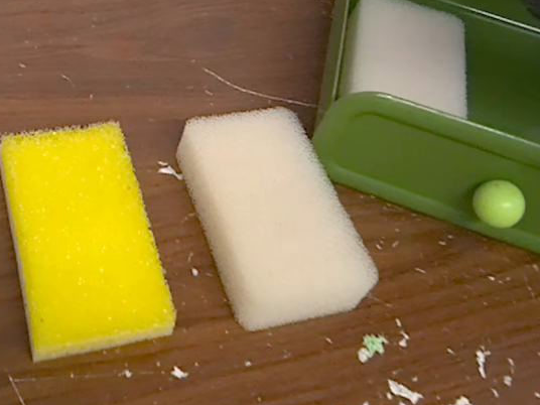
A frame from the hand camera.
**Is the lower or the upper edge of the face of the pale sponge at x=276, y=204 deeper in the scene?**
Upper.

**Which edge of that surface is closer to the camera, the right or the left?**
Left.

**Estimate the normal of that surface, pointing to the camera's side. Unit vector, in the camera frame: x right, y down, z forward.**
(0.26, -0.53, -0.80)

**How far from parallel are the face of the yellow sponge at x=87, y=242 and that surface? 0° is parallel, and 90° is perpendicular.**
3°.

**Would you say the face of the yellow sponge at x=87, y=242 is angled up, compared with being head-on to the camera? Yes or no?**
Yes.

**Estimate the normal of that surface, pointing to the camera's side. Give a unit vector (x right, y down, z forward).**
(0.30, -0.49, -0.82)

